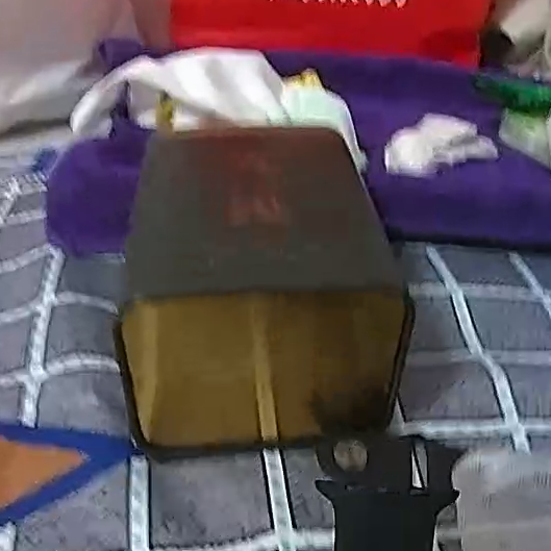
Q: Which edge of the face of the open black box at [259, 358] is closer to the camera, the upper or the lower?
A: the upper edge
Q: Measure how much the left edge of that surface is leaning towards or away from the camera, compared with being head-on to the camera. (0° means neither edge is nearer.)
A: towards the camera by 7 degrees
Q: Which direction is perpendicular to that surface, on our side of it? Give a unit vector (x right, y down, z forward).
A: (0.09, 0.58, -0.81)
